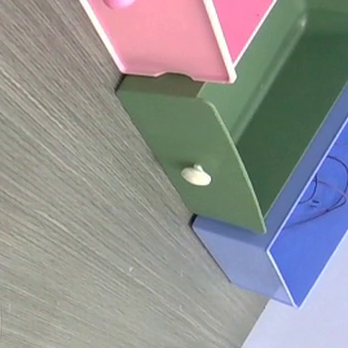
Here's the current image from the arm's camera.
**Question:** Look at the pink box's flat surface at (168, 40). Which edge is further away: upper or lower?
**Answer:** Lower.

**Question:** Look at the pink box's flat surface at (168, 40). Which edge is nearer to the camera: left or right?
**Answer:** Right.

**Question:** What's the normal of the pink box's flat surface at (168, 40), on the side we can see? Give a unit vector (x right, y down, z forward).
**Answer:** (-0.47, 0.81, -0.36)

